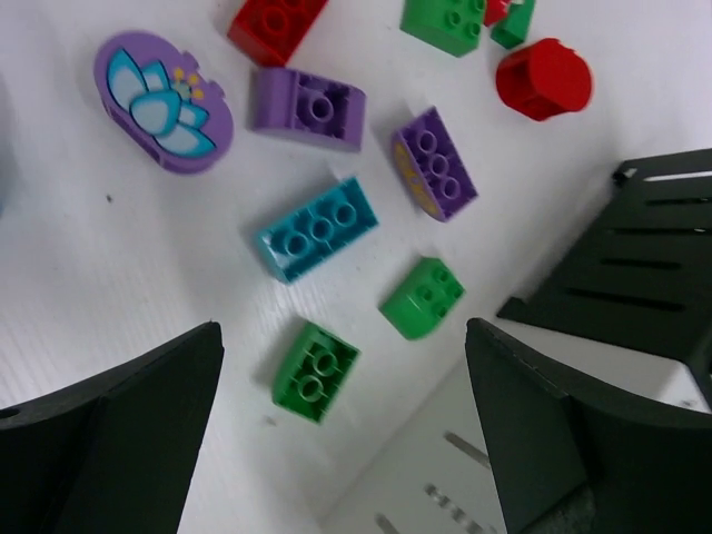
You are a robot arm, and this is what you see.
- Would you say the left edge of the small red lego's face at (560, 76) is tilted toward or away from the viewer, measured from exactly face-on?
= toward
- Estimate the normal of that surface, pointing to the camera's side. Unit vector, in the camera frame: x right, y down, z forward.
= [0.41, 0.08, -0.91]
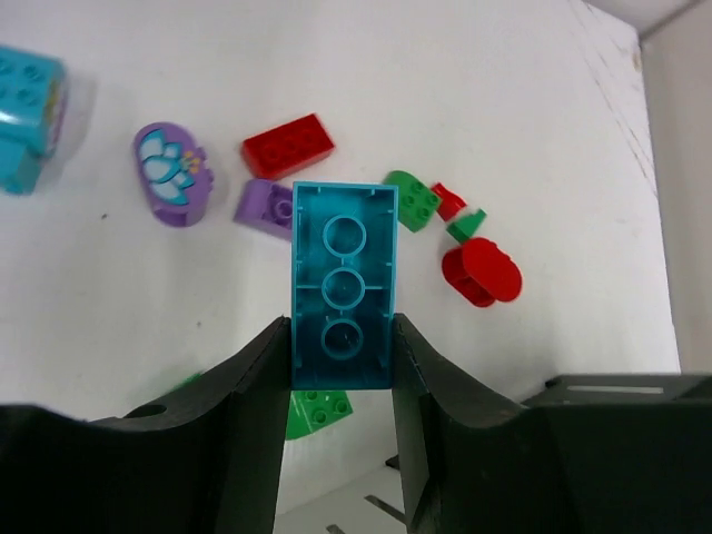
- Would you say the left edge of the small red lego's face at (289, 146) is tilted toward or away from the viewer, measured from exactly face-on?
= toward
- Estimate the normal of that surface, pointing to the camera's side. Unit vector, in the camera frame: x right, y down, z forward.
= [0.37, -0.24, -0.90]
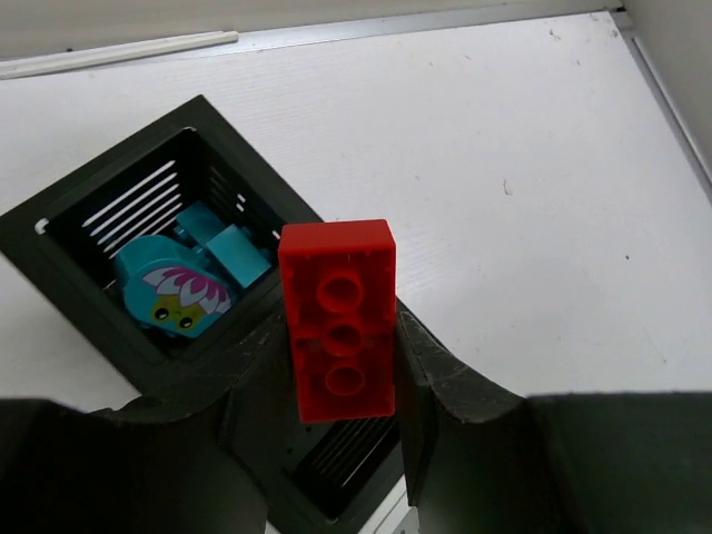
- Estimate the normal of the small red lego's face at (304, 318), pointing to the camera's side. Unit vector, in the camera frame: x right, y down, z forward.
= [0.05, 0.42, -0.91]
